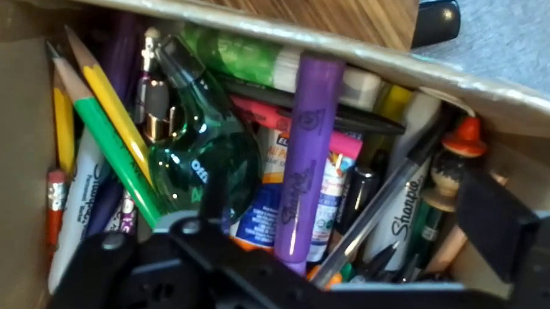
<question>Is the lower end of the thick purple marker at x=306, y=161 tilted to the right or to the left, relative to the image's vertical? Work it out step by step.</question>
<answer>Ends: lower x=286, y=270; upper x=325, y=55
Result: left</answer>
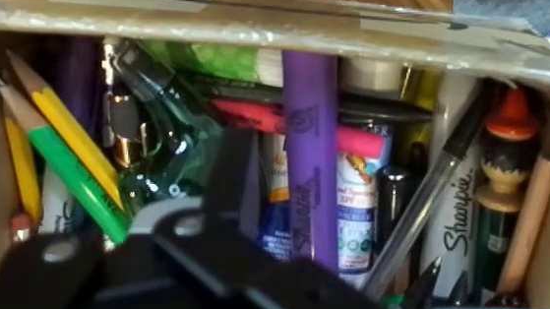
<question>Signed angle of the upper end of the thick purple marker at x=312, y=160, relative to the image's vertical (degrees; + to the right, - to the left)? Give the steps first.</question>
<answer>Ends: upper x=306, y=50; lower x=318, y=273
Result: -3</answer>
